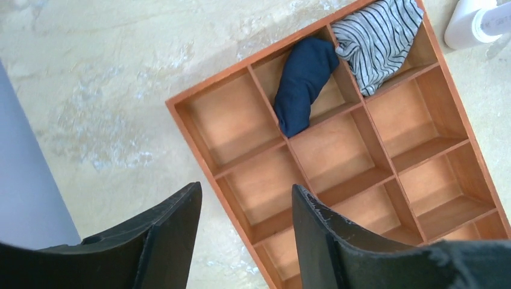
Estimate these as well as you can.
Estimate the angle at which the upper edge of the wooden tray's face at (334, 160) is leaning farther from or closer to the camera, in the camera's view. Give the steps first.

Normal (right, down, forward): [0.02, 0.14, -0.99]
Result: closer by 12°

